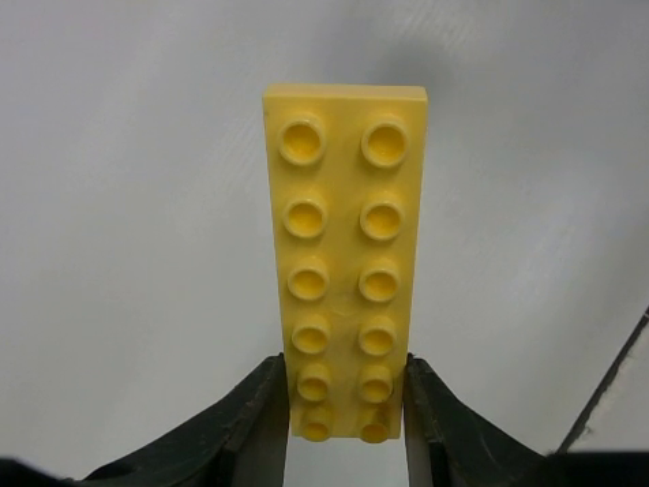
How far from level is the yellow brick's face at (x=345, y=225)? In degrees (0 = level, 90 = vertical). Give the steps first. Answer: Normal (right, down, forward): (-0.12, 0.46, -0.88)
Up: (0.01, -0.05, -1.00)
Result: 31 degrees.
